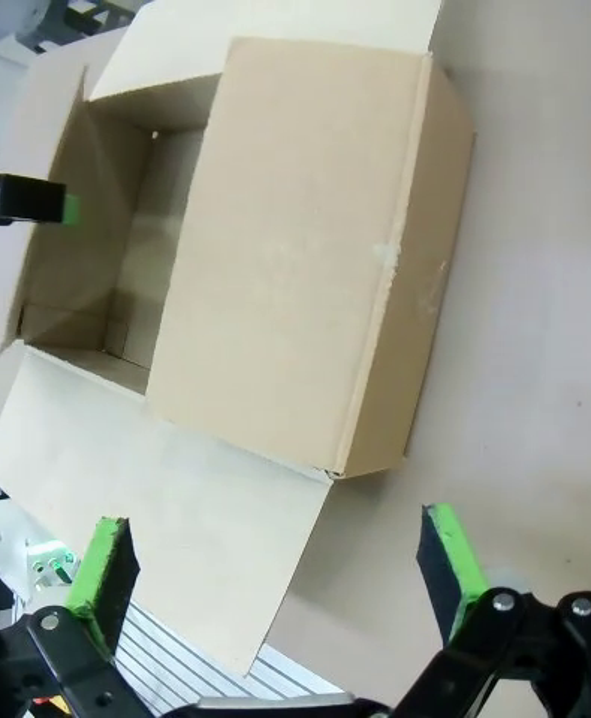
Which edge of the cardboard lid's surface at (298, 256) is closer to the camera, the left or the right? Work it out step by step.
Normal (right, down, forward): x=-0.26, y=0.00, z=-0.97
Result: right
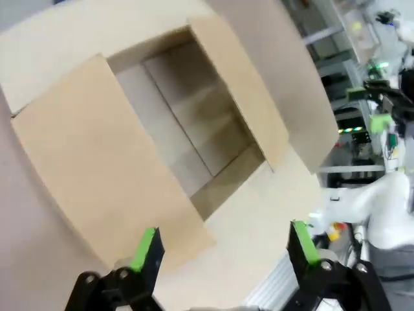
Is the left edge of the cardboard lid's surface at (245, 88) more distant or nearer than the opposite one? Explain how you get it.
Normal (right, down, forward): x=0.73, y=-0.26, z=-0.64
Result: nearer
